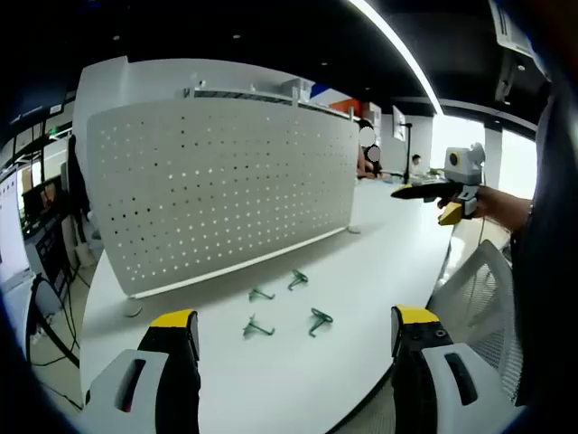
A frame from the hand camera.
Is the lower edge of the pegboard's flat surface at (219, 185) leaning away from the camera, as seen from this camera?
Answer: yes
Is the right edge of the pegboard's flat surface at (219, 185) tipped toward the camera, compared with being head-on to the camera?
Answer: no
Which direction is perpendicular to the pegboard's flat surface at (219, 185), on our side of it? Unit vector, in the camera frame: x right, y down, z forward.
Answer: x=0.61, y=0.29, z=-0.74
